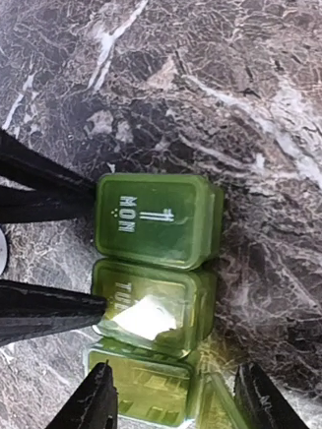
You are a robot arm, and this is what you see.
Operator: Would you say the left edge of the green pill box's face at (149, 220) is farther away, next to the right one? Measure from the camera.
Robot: yes
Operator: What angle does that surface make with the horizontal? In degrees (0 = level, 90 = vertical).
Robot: 1°
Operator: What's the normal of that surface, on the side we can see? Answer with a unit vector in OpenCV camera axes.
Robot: [-0.48, -0.02, -0.88]
